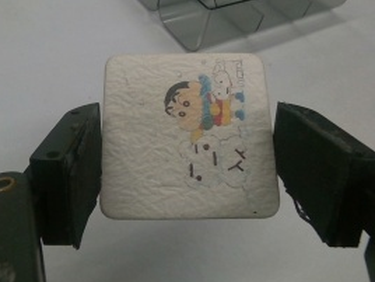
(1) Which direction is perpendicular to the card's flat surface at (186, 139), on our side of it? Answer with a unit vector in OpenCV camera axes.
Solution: x=0.09, y=-0.20, z=-0.98
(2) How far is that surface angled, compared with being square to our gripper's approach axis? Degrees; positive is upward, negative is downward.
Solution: 33
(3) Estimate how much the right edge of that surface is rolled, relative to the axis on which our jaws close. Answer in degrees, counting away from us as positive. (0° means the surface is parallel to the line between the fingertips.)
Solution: 0
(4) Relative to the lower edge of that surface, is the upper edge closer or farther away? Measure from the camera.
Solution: Farther away.
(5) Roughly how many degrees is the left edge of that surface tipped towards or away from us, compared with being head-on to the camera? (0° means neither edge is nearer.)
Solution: Towards by 5°.
